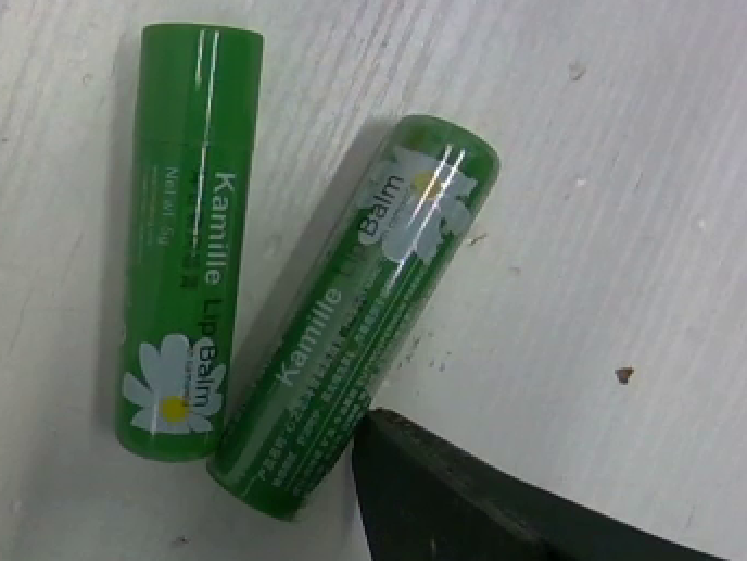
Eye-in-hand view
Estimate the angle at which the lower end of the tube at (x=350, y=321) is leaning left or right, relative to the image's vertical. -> 28 degrees left
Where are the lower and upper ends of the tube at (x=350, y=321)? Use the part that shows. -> (x=251, y=506) and (x=454, y=123)
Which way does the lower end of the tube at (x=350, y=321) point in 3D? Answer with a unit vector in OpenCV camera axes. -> (-0.45, 0.89, -0.04)
